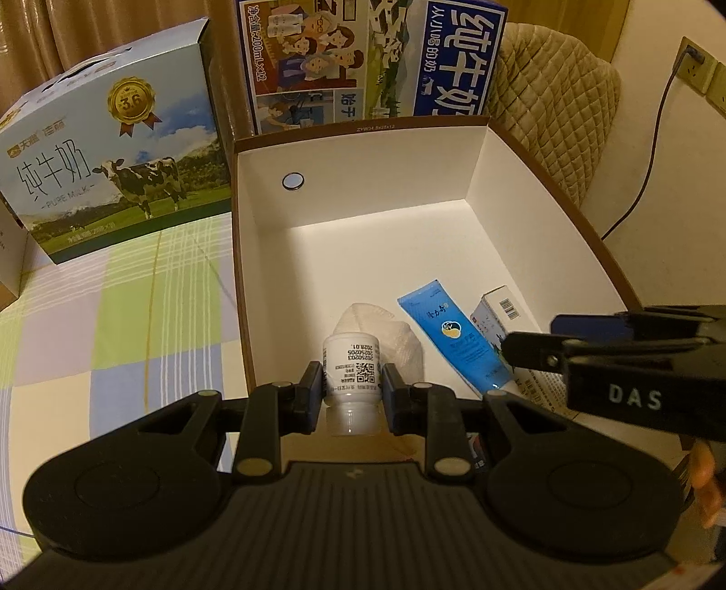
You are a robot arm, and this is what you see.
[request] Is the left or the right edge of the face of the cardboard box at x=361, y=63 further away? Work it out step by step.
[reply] Normal (right, down, forward): (0.14, 0.84, -0.52)
Result: Right.
